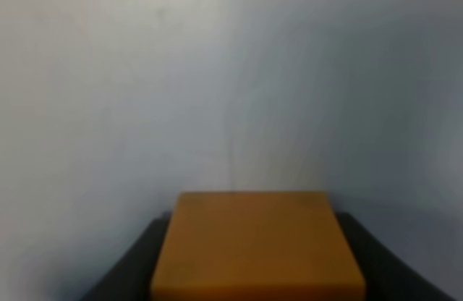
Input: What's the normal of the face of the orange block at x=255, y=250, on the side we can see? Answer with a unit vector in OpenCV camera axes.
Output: (0.01, -0.87, -0.49)
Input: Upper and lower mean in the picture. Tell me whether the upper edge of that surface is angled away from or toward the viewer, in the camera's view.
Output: away
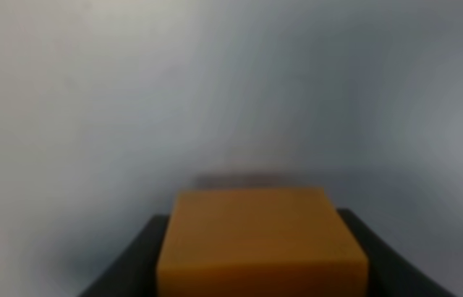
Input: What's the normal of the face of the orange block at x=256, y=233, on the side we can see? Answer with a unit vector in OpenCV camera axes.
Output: (0.00, -0.93, -0.37)
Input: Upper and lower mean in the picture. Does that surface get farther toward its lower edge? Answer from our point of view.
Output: no
